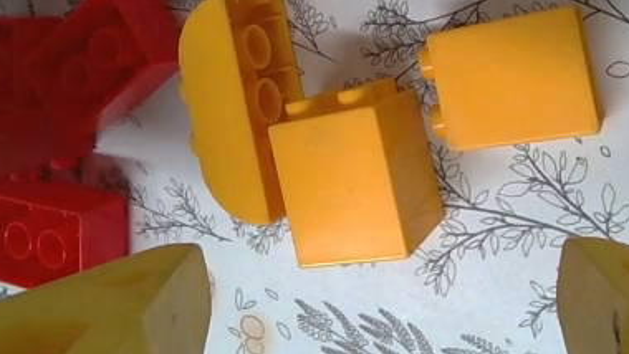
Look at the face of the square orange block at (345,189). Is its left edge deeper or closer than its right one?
Deeper.
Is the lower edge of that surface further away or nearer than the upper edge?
Further away.
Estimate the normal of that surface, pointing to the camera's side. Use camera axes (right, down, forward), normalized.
(-0.46, 0.25, -0.85)
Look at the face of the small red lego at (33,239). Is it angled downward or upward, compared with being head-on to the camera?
Down.
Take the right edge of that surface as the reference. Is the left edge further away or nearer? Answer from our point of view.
Further away.
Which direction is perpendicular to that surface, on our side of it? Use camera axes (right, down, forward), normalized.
(-0.45, 0.25, -0.86)
